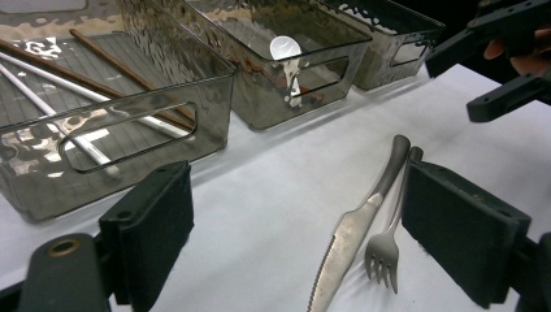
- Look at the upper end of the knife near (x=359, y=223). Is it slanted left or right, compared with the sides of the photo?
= Right.
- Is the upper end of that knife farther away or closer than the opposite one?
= Farther away.
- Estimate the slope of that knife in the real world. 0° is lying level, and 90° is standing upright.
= 1°.
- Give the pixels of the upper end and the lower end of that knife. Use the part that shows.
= (x=410, y=138) and (x=307, y=310)
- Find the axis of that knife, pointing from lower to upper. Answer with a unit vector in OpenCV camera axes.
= (0.58, -0.51, 0.63)
